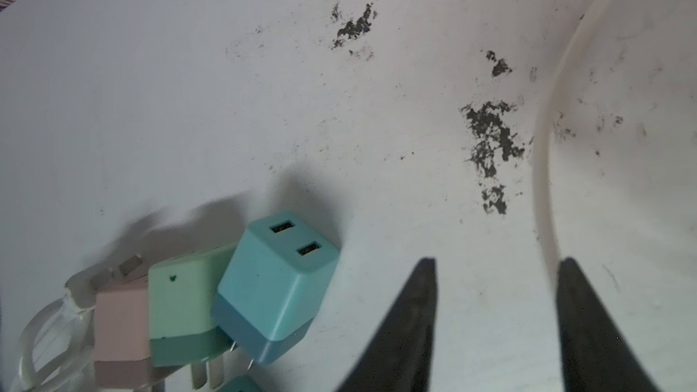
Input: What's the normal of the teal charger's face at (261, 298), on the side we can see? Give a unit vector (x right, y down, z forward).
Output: [-0.57, 0.19, -0.80]
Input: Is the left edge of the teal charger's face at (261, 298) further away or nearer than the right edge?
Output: further away
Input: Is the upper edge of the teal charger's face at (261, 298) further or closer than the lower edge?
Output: closer
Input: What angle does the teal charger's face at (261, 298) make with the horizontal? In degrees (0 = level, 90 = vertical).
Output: 3 degrees
